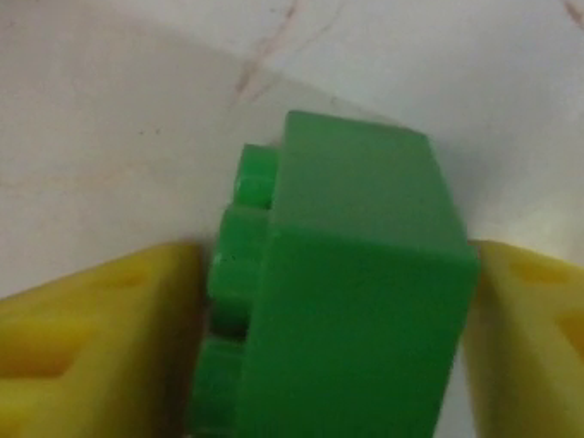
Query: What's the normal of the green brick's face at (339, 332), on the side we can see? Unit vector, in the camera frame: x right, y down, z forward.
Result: x=-0.04, y=0.53, z=-0.85
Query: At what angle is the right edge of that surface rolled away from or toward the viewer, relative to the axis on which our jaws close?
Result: 0°
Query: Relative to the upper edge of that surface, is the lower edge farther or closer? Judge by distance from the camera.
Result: farther
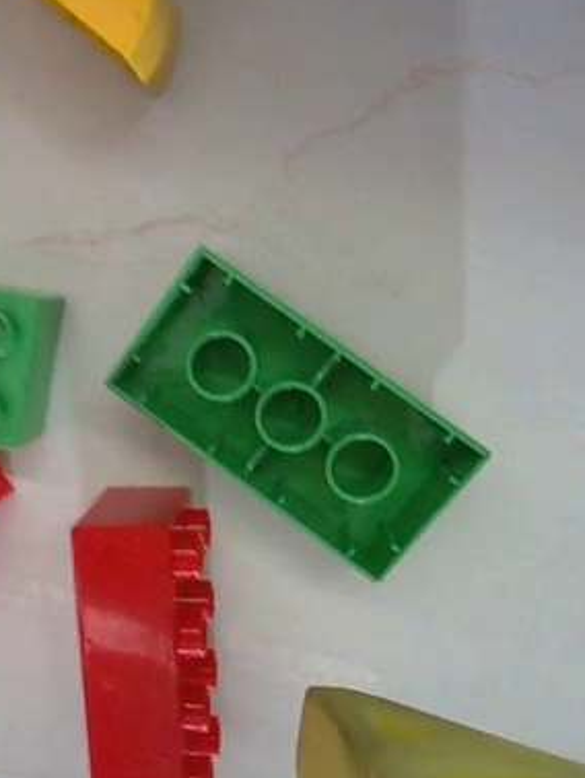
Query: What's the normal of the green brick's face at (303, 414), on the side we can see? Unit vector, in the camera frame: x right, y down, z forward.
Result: x=-0.02, y=0.12, z=-0.99
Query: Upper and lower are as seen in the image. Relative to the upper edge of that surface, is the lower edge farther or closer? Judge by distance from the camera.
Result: farther
